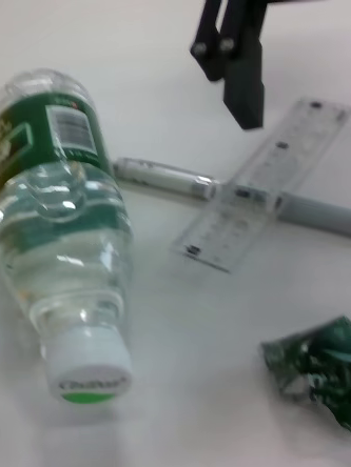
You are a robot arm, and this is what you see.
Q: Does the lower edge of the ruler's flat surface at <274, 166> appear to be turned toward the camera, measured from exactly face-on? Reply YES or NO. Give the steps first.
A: Normal (right, down, forward): x=0.06, y=-0.68, z=-0.73
Result: YES
